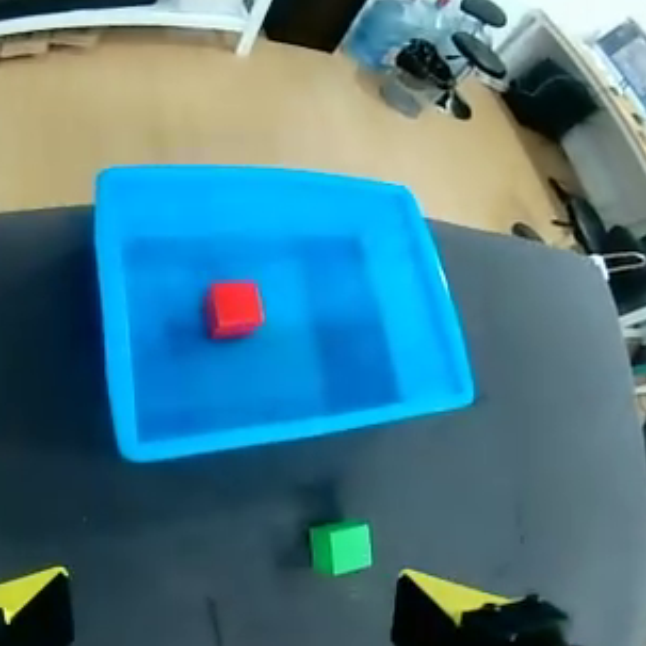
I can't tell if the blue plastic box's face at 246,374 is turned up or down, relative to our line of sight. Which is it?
Up
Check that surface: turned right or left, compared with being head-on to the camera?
Right
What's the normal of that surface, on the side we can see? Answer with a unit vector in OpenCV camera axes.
[0.46, -0.33, -0.82]
